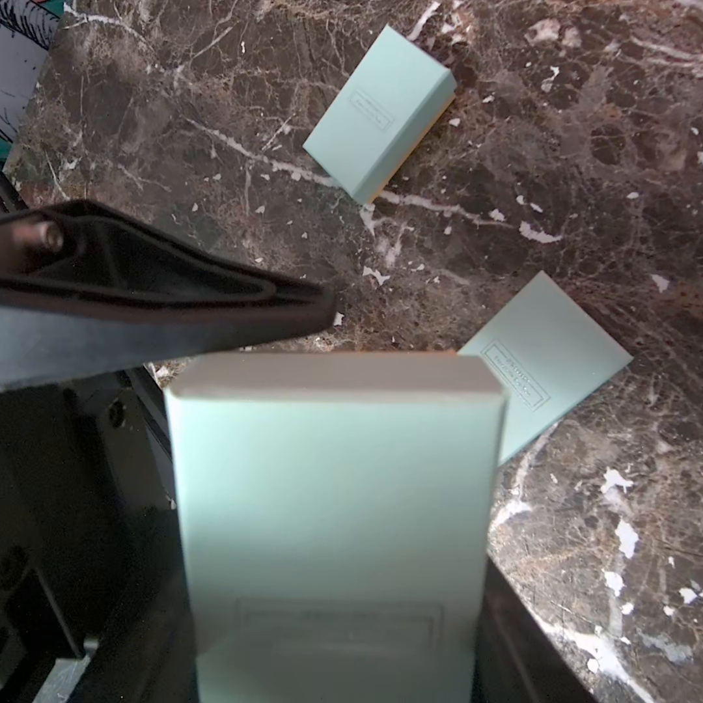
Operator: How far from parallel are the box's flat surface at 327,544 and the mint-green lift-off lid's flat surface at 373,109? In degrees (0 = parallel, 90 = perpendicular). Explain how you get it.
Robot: Normal (right, down, forward): x=0.03, y=0.30, z=-0.95
Other normal: x=-0.45, y=-0.01, z=-0.89
Result: 33 degrees.
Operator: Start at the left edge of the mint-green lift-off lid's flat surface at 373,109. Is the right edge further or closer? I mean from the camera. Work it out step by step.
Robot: Normal (right, down, forward): x=-0.45, y=-0.01, z=-0.89
Result: Closer.
